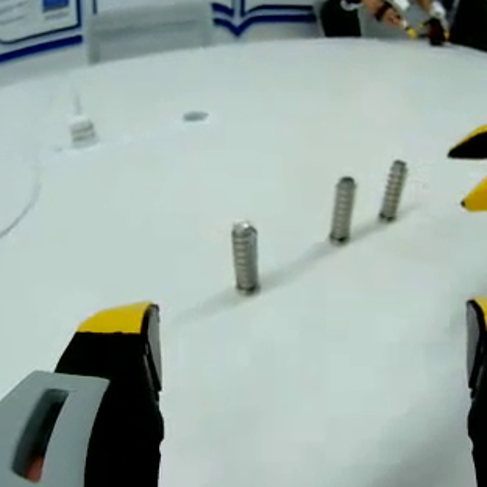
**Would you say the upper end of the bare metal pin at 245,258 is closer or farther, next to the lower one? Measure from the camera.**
closer

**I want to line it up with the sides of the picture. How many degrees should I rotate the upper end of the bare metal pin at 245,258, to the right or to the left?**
turn it 3° right

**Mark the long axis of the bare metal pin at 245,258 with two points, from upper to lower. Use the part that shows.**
244,222 and 247,294

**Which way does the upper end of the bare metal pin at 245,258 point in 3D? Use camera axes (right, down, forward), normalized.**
(-0.03, -0.74, -0.67)

